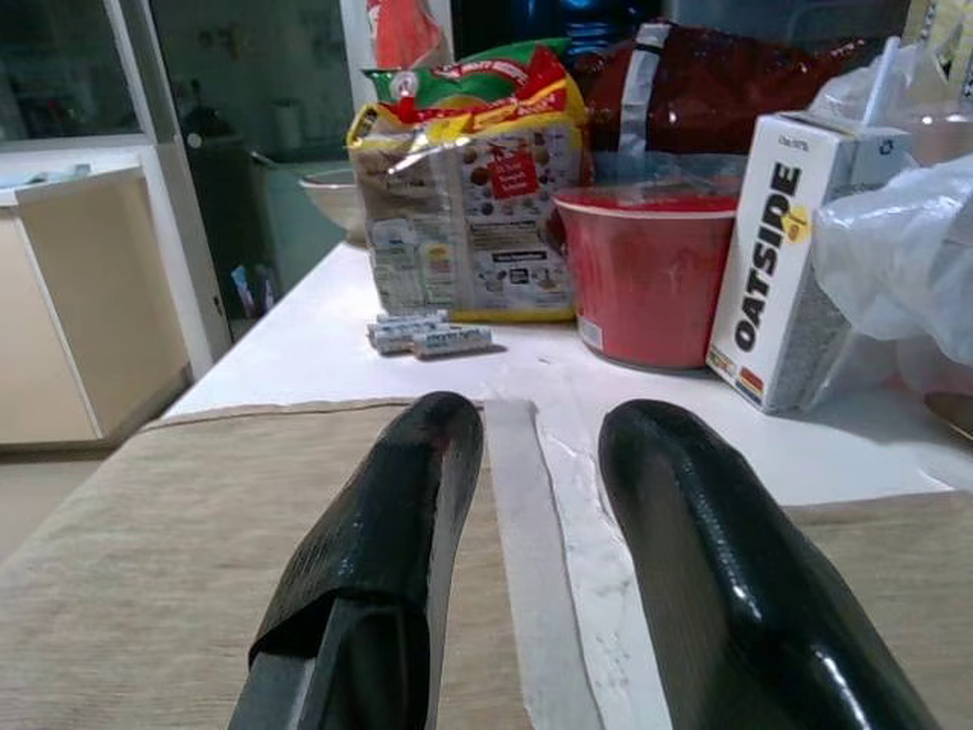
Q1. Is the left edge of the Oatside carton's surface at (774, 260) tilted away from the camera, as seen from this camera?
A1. Yes

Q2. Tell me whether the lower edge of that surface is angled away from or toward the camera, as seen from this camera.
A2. Away from the camera

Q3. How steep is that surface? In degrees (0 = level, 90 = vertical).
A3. 89 degrees

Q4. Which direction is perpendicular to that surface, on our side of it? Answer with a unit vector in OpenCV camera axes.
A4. (-0.96, 0.17, -0.24)

